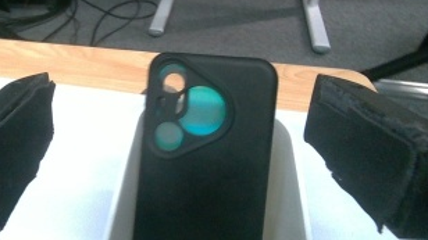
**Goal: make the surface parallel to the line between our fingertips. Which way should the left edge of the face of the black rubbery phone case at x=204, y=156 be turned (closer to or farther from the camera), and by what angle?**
Turn it closer to the camera by 12 degrees.

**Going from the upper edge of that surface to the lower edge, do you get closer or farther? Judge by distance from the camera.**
Farther.

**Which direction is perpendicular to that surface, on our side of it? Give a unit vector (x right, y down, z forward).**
(0.01, 0.12, -0.99)

